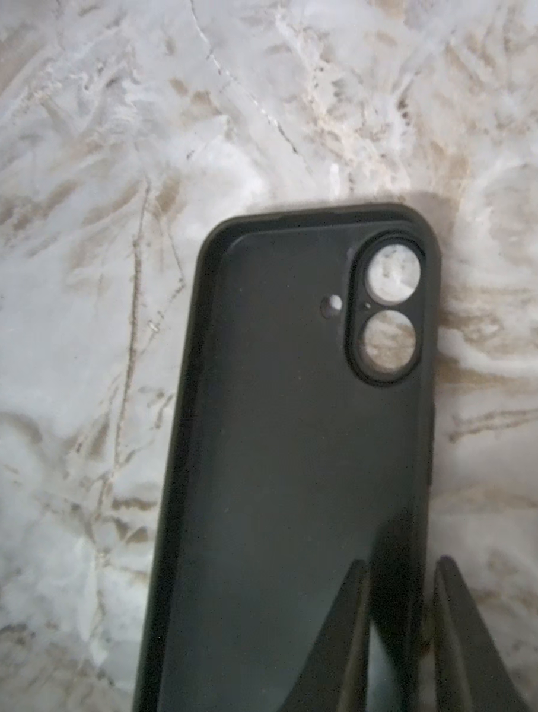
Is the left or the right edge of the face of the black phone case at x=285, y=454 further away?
left

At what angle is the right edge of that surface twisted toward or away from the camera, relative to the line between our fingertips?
toward by 15°

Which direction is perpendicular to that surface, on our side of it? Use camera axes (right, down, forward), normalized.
(-0.54, -0.15, -0.83)

